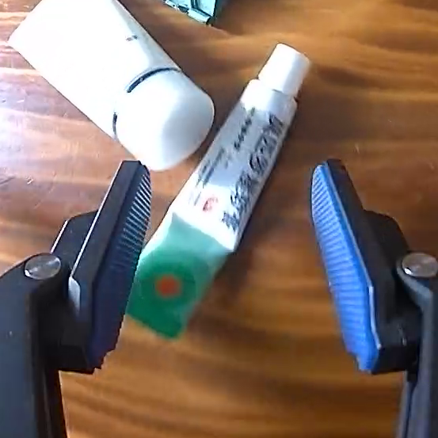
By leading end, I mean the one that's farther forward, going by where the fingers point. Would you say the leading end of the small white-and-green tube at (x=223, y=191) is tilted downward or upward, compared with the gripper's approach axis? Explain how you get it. Ends: upper (x=297, y=51); lower (x=146, y=329)
Axis, lower to upper (right, down, forward): (0.47, -0.88, 0.00)
Fingers: (0.01, -0.57, 0.82)
Result: upward
